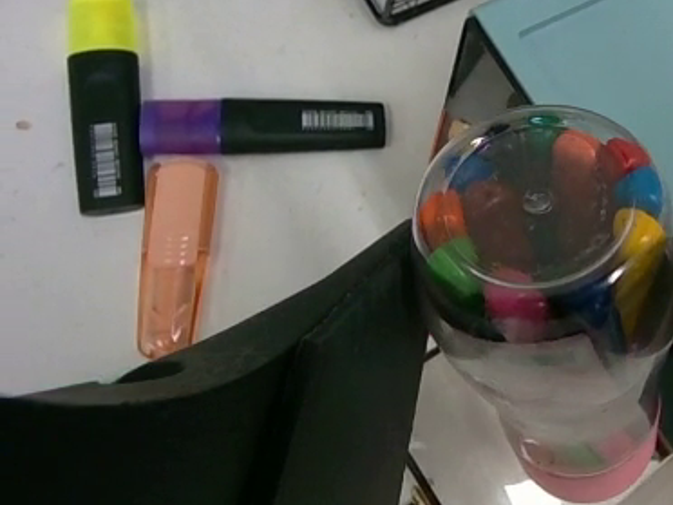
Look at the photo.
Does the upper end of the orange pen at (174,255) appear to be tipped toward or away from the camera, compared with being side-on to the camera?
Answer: away from the camera
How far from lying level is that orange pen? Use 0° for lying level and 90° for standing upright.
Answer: 2°
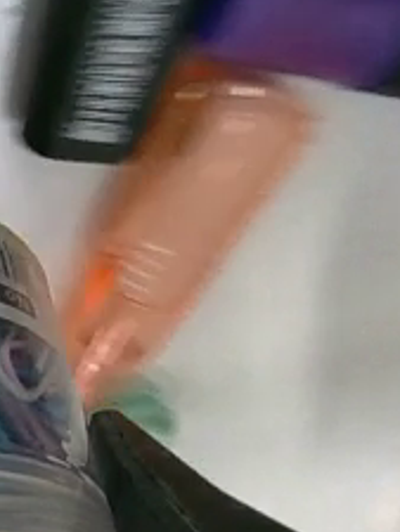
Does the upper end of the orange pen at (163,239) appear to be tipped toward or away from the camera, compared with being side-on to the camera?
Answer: toward the camera
